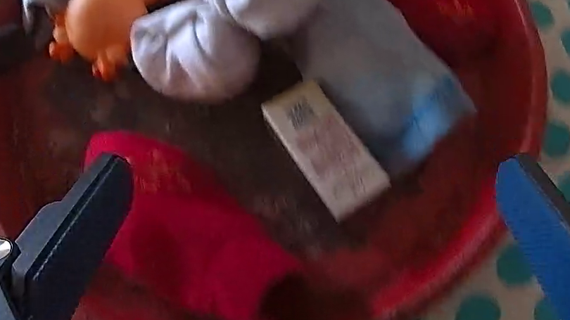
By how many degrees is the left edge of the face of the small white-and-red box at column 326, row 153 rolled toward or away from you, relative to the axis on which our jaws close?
0 degrees
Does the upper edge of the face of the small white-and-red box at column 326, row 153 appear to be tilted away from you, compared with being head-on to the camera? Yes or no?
yes
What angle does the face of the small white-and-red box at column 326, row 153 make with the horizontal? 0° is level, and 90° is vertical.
1 degree
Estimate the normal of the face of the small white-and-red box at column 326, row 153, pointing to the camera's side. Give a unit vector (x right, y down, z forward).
[-0.06, -0.27, -0.96]
